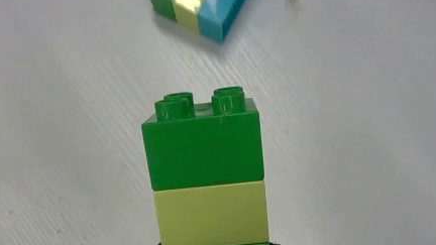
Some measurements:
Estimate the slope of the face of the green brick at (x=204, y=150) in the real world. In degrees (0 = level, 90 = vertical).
21°.
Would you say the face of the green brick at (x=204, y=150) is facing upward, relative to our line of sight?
No.
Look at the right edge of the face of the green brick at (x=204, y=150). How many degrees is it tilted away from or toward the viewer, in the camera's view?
Toward the viewer by 3°.
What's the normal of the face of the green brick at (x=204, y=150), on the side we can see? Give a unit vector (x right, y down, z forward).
[-0.02, 0.15, -0.99]
